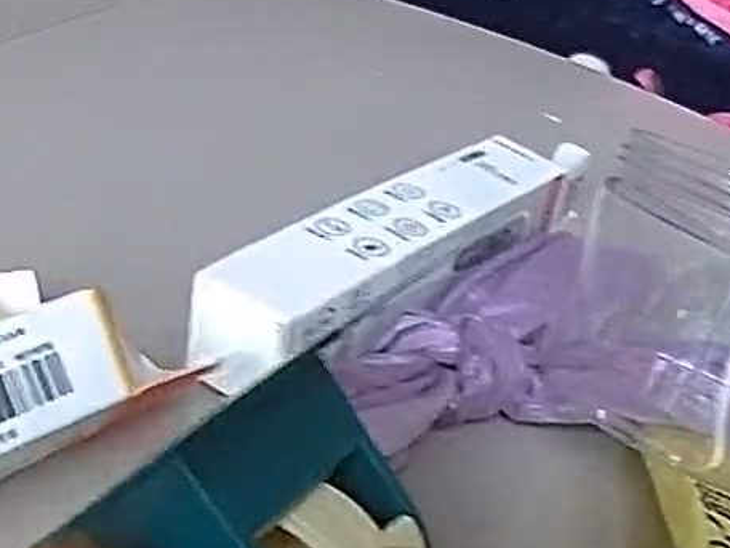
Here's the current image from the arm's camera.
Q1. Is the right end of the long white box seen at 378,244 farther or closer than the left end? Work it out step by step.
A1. Ends: right 578,147; left 184,354
Axis, left to right (right, down, forward): [0.58, -0.33, 0.74]
Result: Farther.

